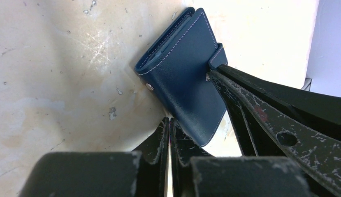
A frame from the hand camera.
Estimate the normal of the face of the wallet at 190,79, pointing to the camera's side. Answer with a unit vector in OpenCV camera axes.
(0.68, 0.19, -0.71)
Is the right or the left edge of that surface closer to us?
The left edge.
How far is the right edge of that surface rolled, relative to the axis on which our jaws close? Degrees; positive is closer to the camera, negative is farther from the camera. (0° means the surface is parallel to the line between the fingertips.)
-43
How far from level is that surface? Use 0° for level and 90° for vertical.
1 degree.
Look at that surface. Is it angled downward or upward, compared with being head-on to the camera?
Downward.
